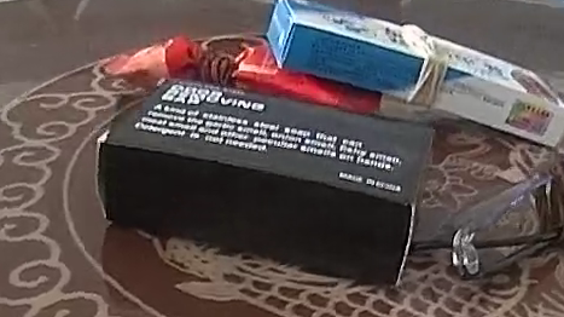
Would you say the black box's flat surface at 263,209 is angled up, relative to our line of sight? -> no
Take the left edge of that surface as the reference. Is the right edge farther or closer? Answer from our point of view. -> closer
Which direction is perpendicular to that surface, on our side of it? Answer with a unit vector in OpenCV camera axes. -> x=-0.27, y=0.45, z=-0.85
